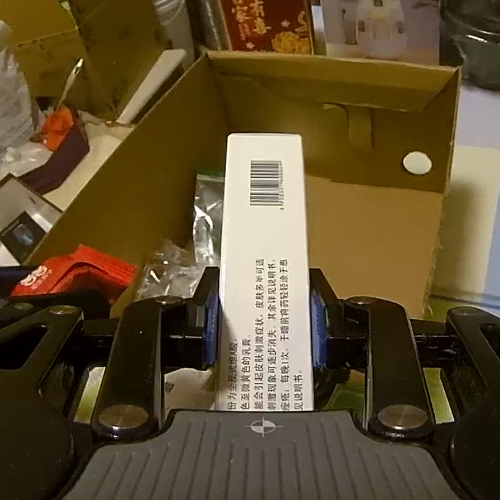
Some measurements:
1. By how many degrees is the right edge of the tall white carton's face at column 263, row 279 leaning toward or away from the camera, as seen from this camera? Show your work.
Normal (right, down, forward): x=-0.02, y=-0.42, z=-0.91
Result: 0 degrees
